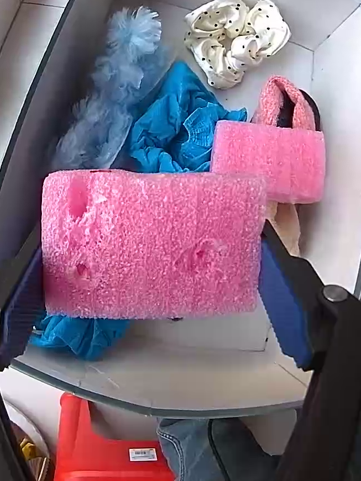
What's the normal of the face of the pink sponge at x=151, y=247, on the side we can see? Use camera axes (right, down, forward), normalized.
(0.16, 0.18, -0.97)
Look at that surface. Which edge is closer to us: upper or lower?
the upper edge
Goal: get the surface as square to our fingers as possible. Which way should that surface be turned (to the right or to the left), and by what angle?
turn it 4 degrees to the left
